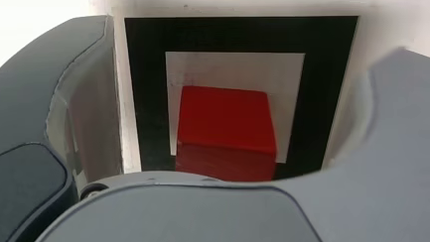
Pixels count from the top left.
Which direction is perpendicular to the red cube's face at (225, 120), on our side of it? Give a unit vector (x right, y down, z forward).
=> [0.09, -0.73, -0.67]
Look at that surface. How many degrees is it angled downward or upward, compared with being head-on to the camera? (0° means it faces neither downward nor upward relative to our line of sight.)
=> up by 48 degrees
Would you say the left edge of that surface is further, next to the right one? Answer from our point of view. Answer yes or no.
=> no
